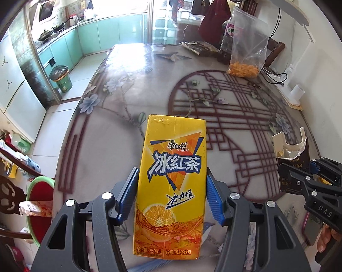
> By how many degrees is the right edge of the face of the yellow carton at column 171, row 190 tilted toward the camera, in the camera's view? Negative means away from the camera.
-2
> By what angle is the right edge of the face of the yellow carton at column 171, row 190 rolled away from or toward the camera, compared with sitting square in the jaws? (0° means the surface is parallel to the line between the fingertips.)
away from the camera by 1 degree
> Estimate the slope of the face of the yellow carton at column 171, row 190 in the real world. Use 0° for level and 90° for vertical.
8 degrees
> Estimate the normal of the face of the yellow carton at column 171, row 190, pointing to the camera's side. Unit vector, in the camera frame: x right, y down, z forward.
x=0.04, y=-0.40, z=-0.92
